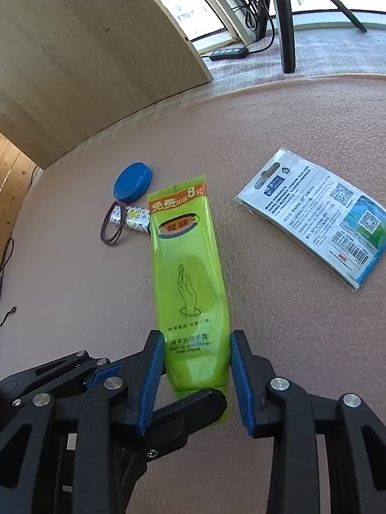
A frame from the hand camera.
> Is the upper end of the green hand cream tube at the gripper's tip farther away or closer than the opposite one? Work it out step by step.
Ends: upper 173,178; lower 206,400
Axis, lower to upper (right, down, forward): x=-0.15, y=-0.87, z=0.48
Result: farther away
